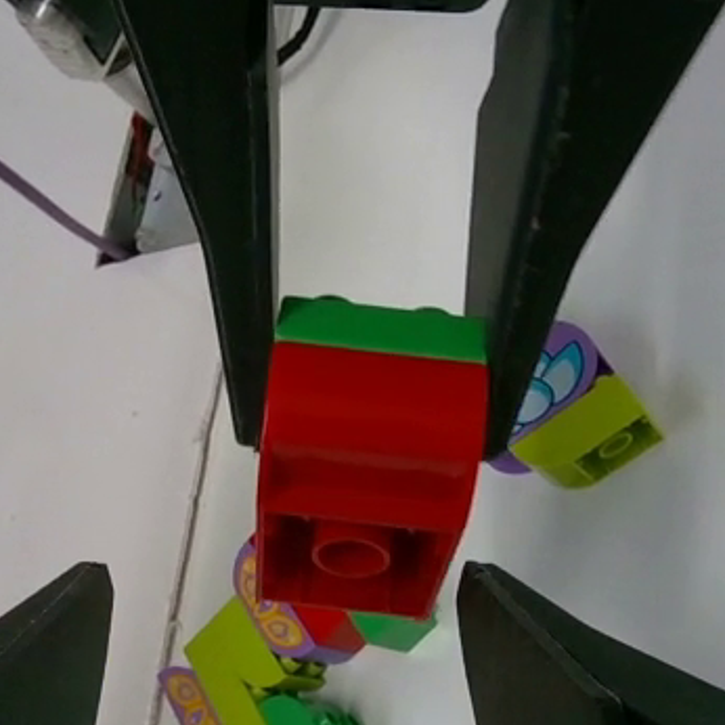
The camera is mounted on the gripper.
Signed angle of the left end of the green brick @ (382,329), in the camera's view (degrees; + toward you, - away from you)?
1
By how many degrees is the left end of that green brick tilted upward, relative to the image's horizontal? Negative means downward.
8
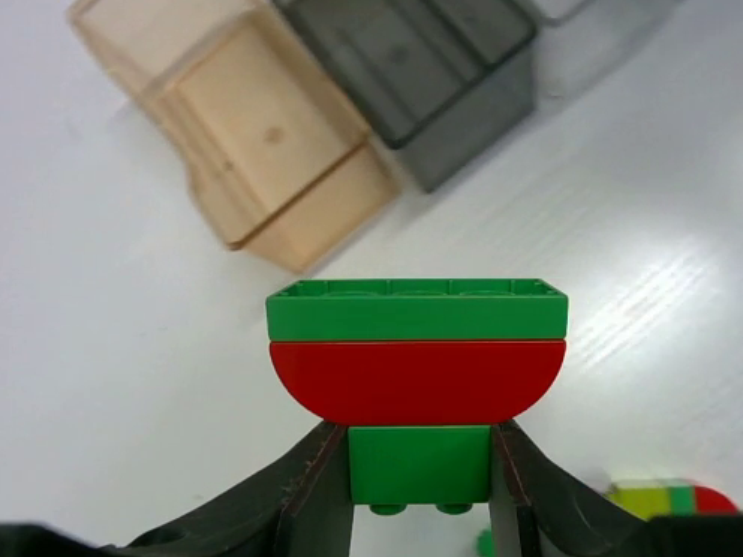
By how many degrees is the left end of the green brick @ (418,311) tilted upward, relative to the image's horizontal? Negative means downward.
-2
